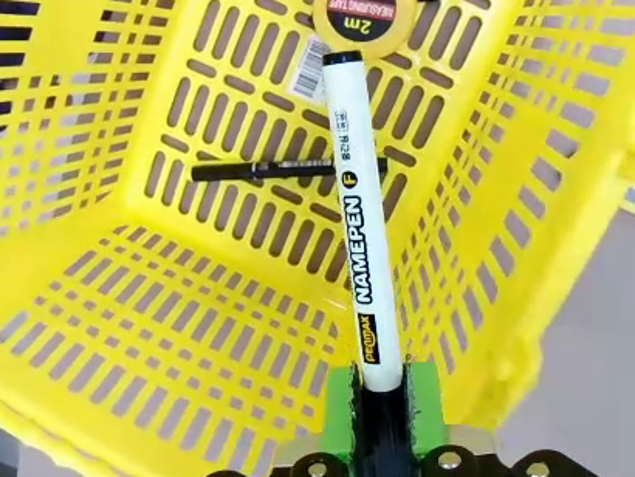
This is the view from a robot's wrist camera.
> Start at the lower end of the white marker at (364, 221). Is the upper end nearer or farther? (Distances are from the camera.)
Nearer
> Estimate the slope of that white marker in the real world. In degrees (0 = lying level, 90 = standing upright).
2 degrees
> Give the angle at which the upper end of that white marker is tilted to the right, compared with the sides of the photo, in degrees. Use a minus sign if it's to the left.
-7
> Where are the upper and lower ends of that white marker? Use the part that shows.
(343, 51) and (383, 391)
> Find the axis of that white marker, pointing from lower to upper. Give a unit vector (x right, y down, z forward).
(-0.13, -0.95, -0.28)
